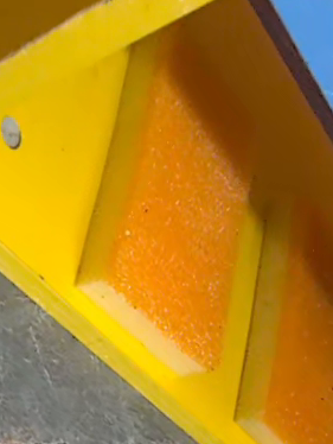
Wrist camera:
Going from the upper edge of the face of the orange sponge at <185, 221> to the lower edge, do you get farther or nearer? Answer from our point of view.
nearer
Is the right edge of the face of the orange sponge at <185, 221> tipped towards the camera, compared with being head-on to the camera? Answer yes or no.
no
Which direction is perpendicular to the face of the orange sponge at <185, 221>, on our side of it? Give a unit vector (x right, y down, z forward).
x=0.79, y=-0.22, z=-0.58
